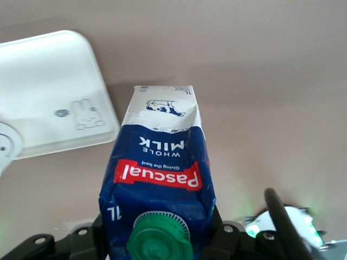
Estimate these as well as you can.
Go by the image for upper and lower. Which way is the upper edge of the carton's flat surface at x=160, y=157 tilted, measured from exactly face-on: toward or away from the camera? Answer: away
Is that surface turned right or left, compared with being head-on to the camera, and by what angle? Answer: 6 deg right
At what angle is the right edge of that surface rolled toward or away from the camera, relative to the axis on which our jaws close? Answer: 7 deg away
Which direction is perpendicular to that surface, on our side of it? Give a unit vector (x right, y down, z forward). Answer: (0.11, -0.83, -0.54)
